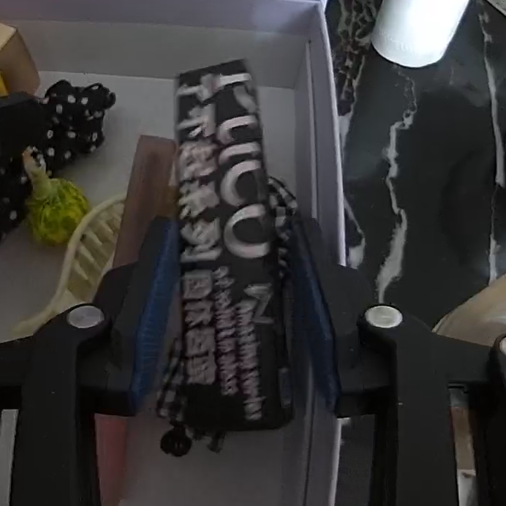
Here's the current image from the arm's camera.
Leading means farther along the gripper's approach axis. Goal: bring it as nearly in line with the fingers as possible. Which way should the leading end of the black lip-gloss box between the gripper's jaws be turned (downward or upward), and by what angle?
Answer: turn it 34 degrees down
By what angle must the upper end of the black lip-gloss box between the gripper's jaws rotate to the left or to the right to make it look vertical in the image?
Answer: turn it 3 degrees right
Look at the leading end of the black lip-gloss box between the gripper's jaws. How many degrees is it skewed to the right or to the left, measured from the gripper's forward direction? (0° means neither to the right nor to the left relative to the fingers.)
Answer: 4 degrees left
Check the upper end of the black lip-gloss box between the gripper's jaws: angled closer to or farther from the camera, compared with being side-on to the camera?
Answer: farther
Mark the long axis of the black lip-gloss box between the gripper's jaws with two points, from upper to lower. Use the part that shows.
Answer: (218, 62) and (240, 430)
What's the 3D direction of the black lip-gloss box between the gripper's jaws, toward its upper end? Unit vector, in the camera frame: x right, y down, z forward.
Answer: [-0.08, -0.92, 0.39]
